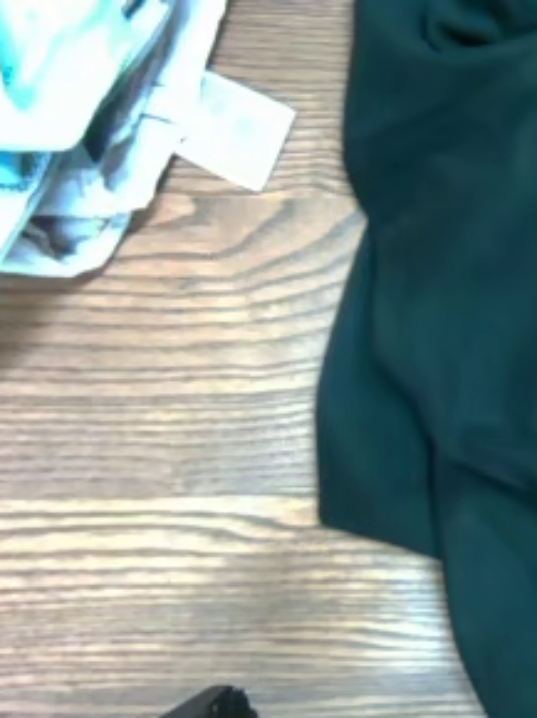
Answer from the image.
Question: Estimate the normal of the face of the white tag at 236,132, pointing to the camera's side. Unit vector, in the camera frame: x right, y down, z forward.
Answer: x=-0.14, y=-0.13, z=-0.98

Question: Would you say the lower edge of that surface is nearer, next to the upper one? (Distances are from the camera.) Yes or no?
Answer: Yes.

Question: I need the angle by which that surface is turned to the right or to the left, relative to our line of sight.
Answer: To the left by 9°.

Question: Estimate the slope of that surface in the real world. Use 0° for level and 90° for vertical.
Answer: 7°.

